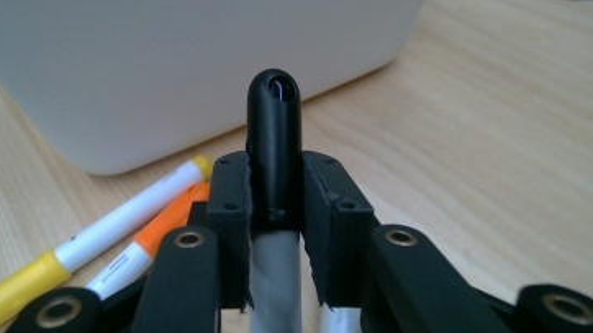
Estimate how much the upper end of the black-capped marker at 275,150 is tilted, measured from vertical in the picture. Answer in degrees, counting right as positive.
-1
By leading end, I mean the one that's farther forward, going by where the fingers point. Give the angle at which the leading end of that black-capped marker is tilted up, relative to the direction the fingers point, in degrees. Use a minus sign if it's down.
64
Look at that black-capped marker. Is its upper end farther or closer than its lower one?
Farther.
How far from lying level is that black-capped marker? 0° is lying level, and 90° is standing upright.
28 deg.
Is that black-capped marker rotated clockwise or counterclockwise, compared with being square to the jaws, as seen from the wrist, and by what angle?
1 deg counterclockwise.
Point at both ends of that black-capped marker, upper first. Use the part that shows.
274,69 and 277,230
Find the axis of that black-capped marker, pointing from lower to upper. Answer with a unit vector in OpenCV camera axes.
x=-0.03, y=-0.99, z=0.12
